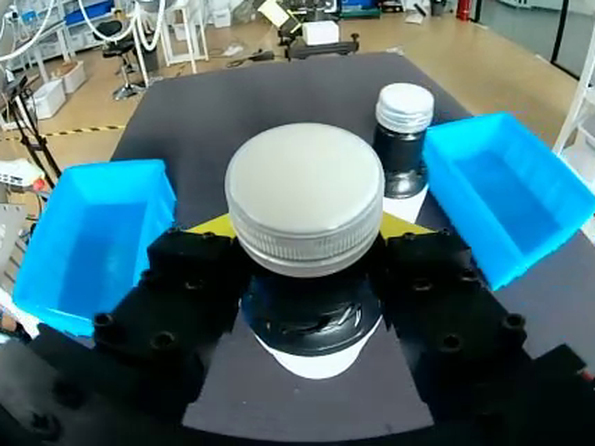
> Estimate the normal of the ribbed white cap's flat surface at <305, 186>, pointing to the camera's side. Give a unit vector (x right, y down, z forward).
(-0.06, -0.48, -0.88)
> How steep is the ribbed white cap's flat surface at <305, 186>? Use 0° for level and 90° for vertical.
8°
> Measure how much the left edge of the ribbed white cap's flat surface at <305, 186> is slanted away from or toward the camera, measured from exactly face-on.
3° away
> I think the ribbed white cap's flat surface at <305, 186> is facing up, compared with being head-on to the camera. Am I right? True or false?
True
